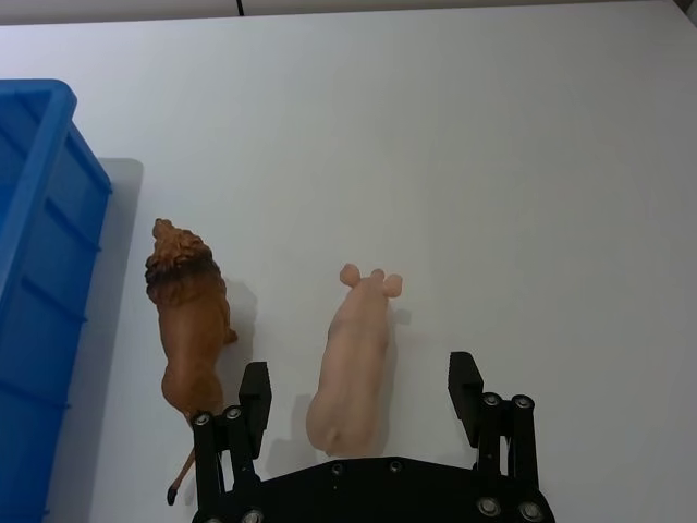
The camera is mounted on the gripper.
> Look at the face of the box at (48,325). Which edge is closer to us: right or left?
left
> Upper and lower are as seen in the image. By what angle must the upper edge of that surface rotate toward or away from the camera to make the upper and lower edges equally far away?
turn it 6 degrees toward the camera
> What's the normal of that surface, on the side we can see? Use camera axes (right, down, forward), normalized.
[0.99, -0.07, 0.12]
